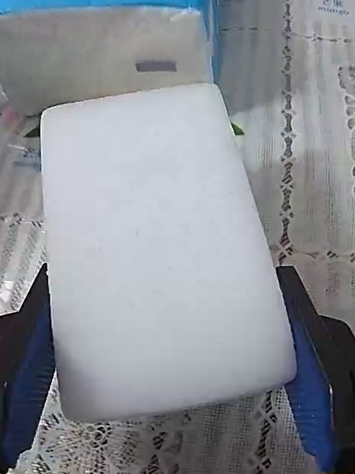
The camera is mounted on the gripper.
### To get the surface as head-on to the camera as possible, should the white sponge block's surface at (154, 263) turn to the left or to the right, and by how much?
turn it 6° right

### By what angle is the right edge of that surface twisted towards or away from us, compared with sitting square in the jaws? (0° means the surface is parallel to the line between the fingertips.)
4° towards

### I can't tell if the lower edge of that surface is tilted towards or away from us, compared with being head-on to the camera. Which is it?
towards

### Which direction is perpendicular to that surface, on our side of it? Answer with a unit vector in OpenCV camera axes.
x=-0.06, y=-0.42, z=-0.90

